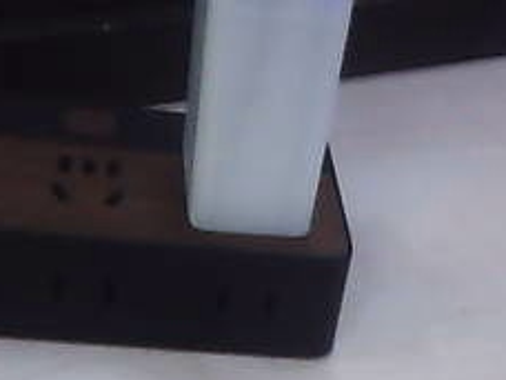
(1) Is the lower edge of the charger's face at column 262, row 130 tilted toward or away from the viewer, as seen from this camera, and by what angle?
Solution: 26 degrees away from the viewer.
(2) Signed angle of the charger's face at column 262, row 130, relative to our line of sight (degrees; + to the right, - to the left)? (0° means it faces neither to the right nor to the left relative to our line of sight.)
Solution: 3
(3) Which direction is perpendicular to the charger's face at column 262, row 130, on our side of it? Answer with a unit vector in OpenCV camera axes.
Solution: x=0.05, y=0.49, z=-0.87
